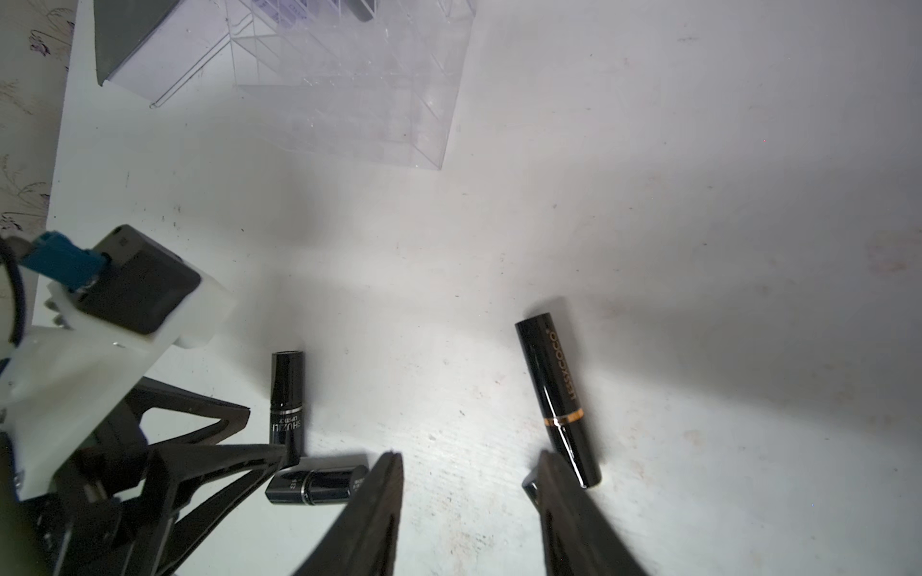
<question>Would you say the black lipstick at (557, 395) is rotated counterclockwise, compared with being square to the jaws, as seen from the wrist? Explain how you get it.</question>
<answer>Ends: upper (531, 317); lower (587, 487)
Axis, lower to upper (right, down, forward): x=-0.29, y=-0.93, z=0.21
Fingers: x=0.02, y=-0.45, z=0.89
Result: Yes</answer>
